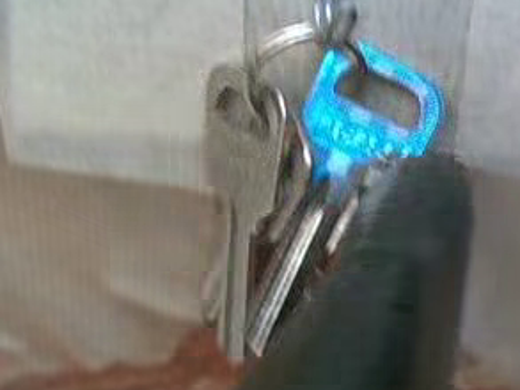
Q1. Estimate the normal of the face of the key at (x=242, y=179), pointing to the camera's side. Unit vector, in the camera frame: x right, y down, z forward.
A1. (-0.23, 0.52, -0.83)

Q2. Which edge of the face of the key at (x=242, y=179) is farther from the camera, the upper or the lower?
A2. The lower edge.

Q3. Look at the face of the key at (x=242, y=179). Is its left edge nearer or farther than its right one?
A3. Farther.

